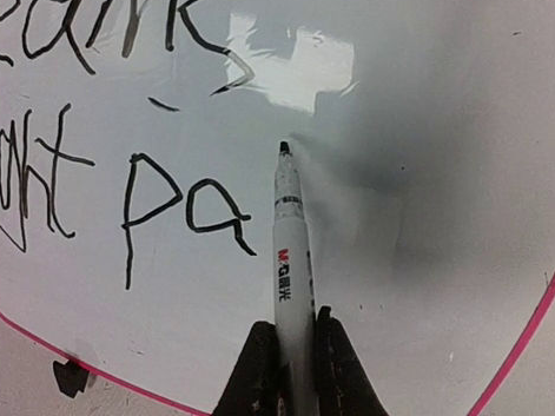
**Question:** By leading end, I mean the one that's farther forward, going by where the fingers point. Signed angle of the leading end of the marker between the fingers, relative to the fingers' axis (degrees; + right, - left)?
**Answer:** -2

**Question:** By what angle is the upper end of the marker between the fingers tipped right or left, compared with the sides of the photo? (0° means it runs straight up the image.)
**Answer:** 3 degrees left

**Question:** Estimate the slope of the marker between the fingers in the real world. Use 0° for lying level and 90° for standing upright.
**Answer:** 14 degrees

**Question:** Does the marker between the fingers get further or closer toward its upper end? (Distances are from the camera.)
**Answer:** further

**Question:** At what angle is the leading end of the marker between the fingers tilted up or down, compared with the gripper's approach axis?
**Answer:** 13 degrees up

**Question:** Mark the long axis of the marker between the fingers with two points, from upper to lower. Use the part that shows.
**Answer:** 287,141 and 299,415

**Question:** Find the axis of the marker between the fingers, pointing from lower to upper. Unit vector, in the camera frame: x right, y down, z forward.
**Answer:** x=-0.01, y=-0.77, z=0.64

